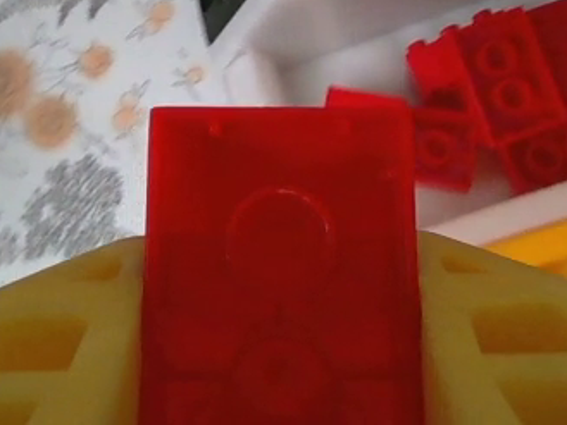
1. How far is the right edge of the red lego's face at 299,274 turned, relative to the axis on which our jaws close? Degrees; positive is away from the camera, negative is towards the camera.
-3
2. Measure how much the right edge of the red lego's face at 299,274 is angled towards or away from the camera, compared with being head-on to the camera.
1° towards
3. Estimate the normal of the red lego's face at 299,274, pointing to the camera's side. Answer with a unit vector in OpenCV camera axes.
[-0.03, 0.03, -1.00]
